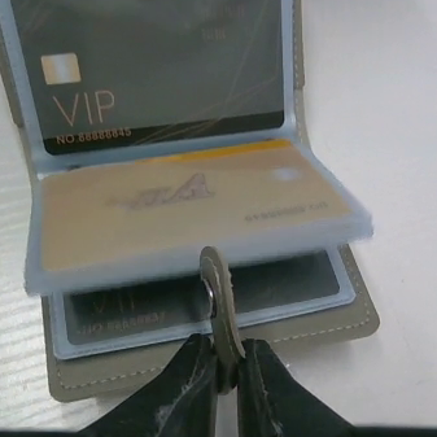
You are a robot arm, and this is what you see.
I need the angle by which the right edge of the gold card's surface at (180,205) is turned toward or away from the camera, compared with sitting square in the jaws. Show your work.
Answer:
Normal (right, down, forward): x=-0.05, y=-0.83, z=-0.55
Line between the fingertips: x=1.00, y=0.00, z=-0.03
Result: 2 deg toward.
